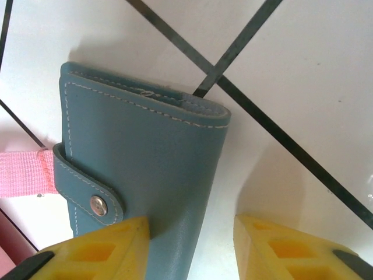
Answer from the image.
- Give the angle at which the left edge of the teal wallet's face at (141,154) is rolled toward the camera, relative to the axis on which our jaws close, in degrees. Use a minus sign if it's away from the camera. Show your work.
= Normal (right, down, forward): [-0.48, 0.28, -0.83]
Line between the fingertips: [1.00, -0.02, -0.01]
Result: -28
